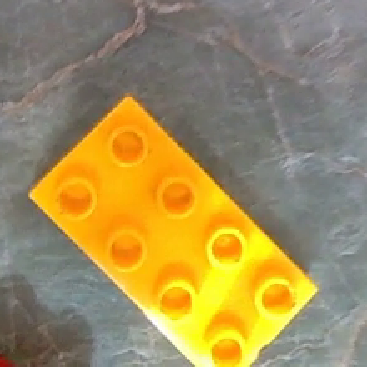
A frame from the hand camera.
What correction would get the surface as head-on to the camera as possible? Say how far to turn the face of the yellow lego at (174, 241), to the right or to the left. turn it 7° to the left
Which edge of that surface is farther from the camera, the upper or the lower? the lower edge
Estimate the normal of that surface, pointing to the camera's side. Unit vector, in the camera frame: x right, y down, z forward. (0.13, 0.19, -0.97)
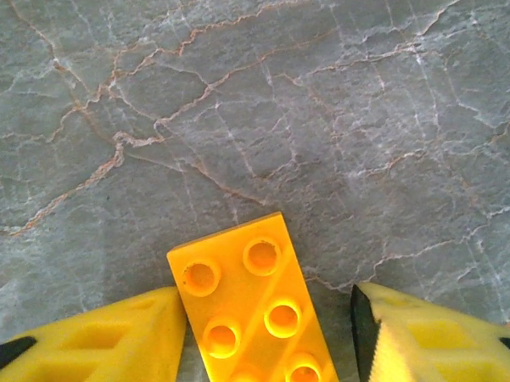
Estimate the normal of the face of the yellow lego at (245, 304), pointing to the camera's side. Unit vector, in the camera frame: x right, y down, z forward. (-0.04, 0.05, -1.00)
